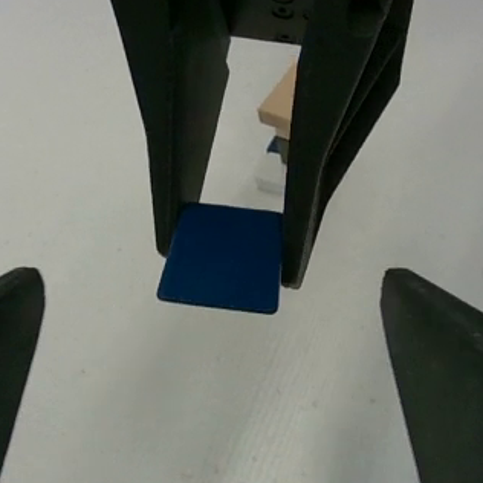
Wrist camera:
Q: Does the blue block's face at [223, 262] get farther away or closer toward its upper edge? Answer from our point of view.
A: farther away
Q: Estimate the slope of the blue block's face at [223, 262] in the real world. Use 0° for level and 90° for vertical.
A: 15 deg
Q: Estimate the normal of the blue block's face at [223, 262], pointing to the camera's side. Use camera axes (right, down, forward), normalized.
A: [0.09, -0.67, -0.74]
